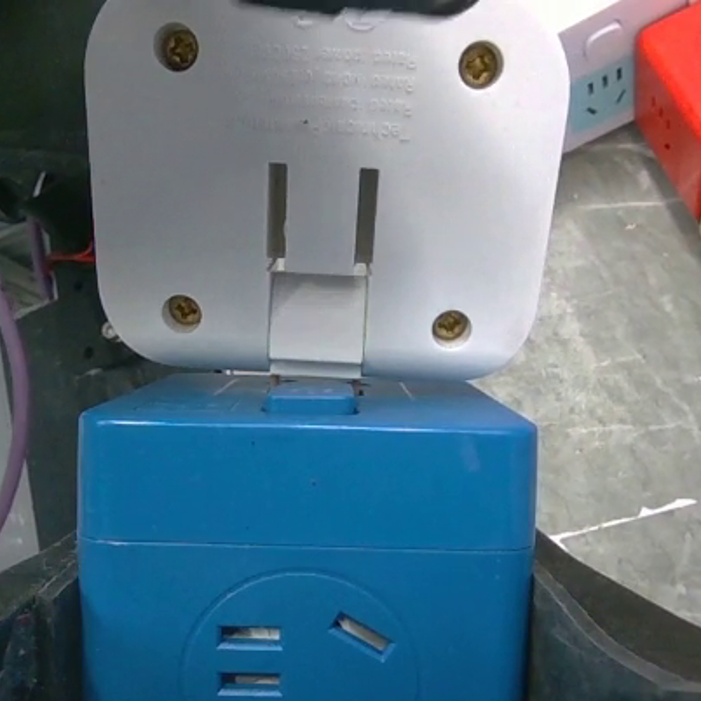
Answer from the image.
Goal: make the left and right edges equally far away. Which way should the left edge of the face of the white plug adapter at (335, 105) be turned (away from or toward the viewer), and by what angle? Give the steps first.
Normal (right, down, forward): x=0.04, y=0.23, z=-0.97
Result: turn it 1 degree away from the viewer

